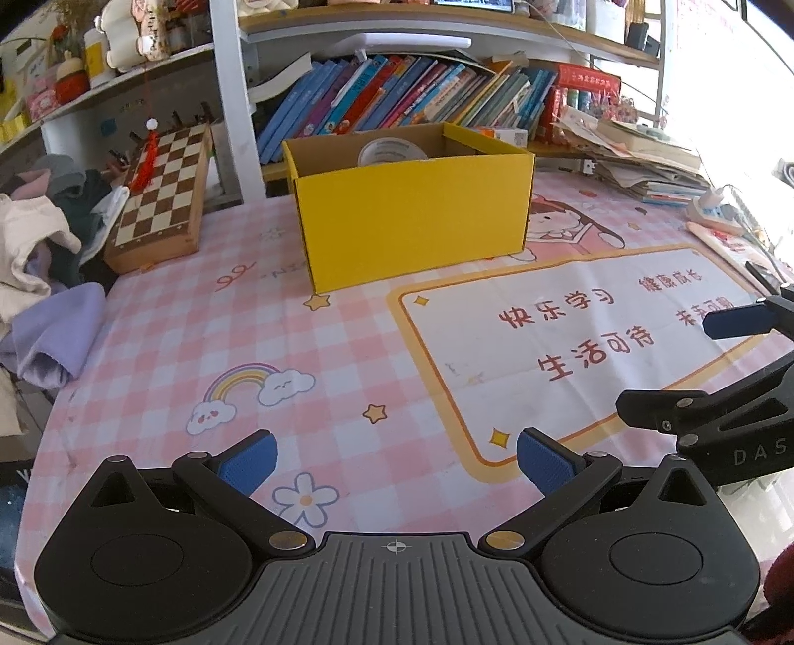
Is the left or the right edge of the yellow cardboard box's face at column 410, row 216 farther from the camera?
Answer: The right edge.
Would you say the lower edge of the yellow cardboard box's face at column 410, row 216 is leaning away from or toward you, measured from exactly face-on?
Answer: Away from me.
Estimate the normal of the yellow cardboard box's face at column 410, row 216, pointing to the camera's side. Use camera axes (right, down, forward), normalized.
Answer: (0.32, 0.61, -0.73)
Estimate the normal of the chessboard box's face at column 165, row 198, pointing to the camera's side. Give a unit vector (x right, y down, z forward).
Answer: (0.07, -0.43, -0.90)
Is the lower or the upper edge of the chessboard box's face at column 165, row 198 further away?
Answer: The upper edge.
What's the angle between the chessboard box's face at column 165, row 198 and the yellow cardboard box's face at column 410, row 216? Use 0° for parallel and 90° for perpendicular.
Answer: 66°.
